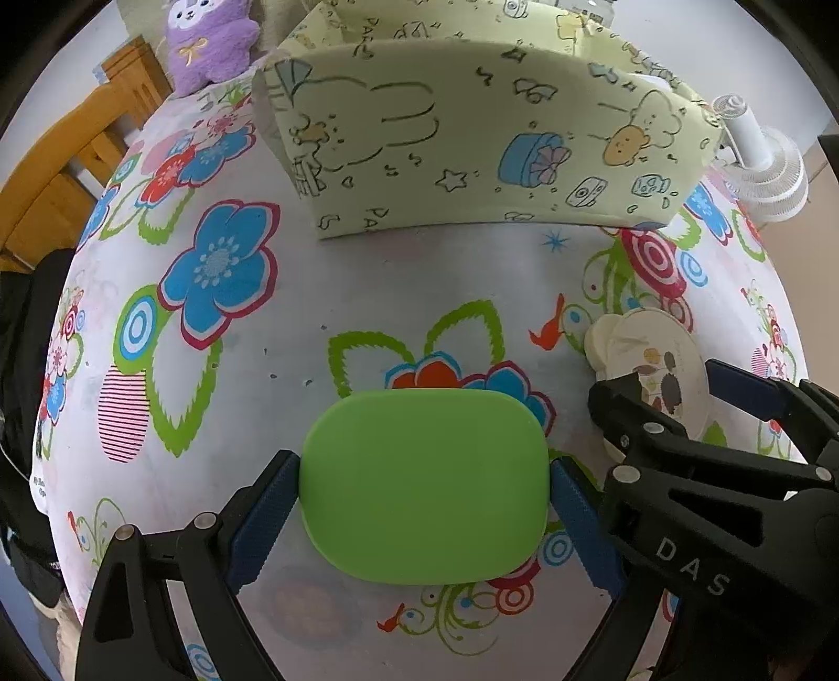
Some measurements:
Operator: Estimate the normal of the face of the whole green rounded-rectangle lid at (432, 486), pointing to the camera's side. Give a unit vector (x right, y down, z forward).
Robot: [-0.01, -0.31, -0.95]
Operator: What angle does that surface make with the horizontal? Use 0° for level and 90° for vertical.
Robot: 1 deg.
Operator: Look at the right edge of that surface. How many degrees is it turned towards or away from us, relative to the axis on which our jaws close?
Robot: Towards us by 1 deg.
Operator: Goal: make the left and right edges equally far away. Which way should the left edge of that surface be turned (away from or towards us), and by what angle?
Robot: Turn it away from us by 2 deg.
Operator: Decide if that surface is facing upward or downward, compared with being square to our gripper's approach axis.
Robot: Upward.
